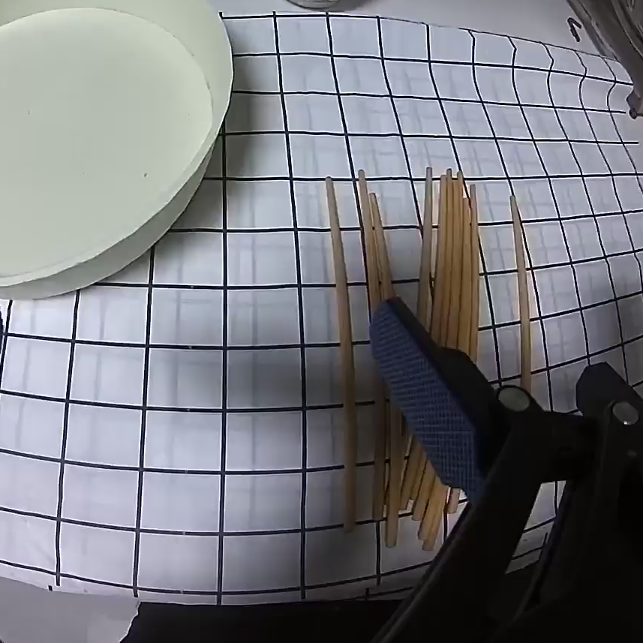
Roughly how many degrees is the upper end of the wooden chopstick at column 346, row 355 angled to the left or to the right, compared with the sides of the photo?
Left by 3°.
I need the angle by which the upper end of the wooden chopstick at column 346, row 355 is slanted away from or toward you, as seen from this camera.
Away by 7°.
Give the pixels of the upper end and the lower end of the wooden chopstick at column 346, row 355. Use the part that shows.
column 328, row 178 and column 348, row 531
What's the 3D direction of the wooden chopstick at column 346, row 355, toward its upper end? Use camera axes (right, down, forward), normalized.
x=-0.08, y=-0.98, z=0.18
